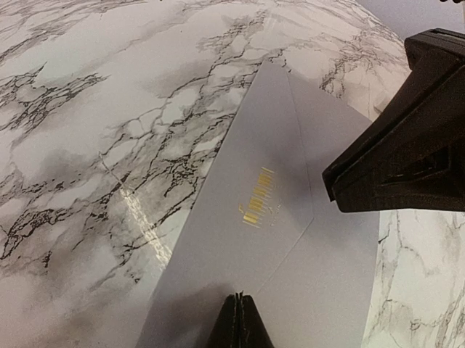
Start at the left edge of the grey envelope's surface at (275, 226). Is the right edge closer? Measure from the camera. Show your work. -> Normal (right, down, forward): (0.24, -0.45, -0.86)
Result: no
